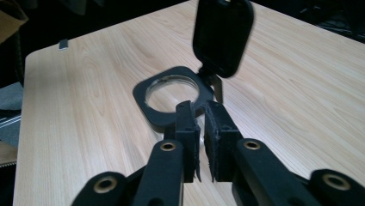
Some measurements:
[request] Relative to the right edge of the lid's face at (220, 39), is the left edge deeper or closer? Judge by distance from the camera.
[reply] Deeper
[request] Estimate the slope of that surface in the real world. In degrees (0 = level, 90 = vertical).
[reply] 79 degrees
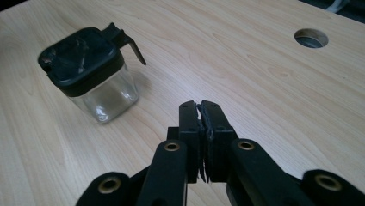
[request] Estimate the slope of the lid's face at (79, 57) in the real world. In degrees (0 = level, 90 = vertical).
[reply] 2 degrees
